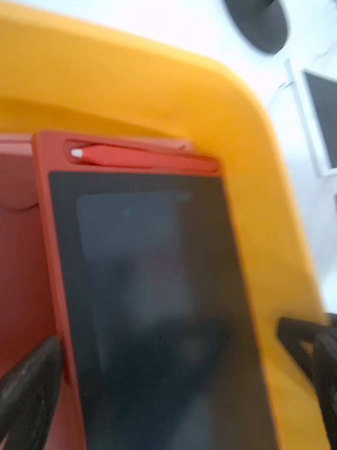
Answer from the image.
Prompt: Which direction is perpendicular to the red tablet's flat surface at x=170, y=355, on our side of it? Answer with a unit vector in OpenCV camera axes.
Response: x=0.66, y=-0.18, z=-0.73

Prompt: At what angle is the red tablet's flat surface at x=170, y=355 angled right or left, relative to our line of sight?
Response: 42 degrees right

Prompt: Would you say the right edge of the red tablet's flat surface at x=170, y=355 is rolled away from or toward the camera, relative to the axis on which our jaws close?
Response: away from the camera

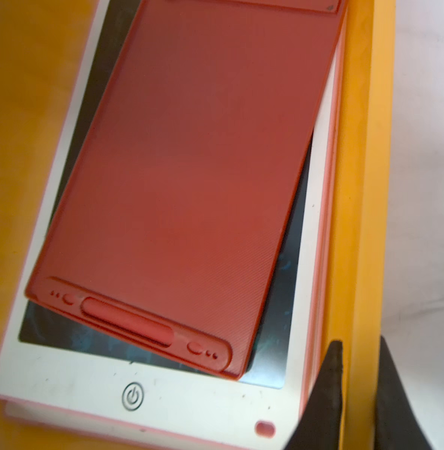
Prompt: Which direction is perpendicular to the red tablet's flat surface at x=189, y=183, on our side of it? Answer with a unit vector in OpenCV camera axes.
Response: x=-0.53, y=-0.14, z=-0.84

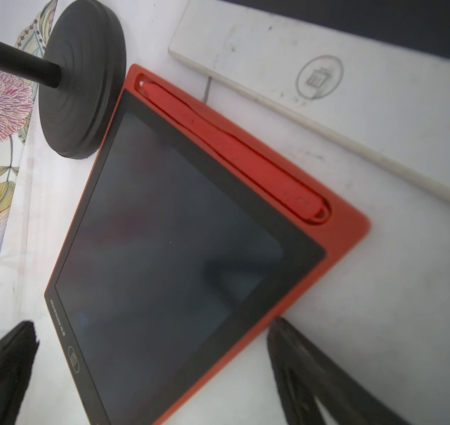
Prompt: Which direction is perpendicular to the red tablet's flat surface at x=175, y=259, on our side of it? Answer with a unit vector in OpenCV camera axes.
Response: x=-0.46, y=0.02, z=-0.89

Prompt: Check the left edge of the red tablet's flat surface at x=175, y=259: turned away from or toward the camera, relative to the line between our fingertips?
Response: away from the camera

